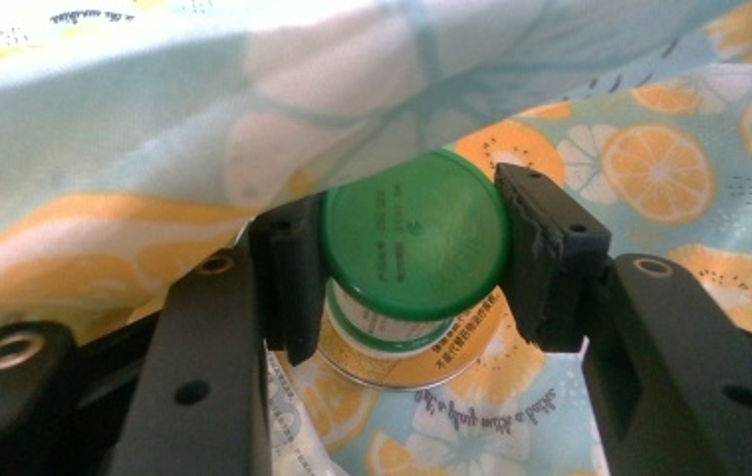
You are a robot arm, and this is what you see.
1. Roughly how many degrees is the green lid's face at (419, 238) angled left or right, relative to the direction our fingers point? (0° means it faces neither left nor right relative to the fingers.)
4 degrees right
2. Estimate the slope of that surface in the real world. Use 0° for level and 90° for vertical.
2 degrees
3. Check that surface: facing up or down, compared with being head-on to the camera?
Up
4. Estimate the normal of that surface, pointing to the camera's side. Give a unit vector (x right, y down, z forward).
x=0.04, y=-0.38, z=-0.92
